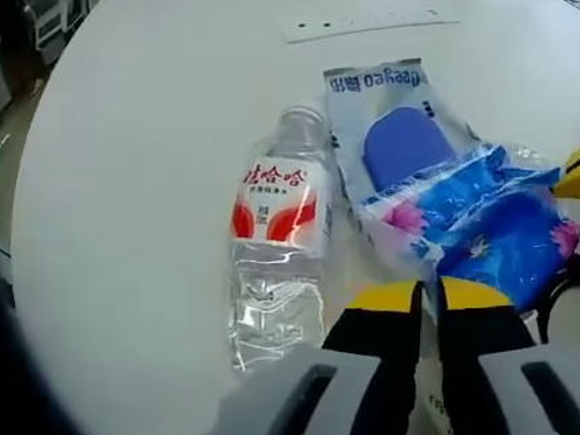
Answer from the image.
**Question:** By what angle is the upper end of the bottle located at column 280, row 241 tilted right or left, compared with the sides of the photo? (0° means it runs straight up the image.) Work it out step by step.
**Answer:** Ends: upper column 307, row 107; lower column 275, row 375
Result: Right by 7°

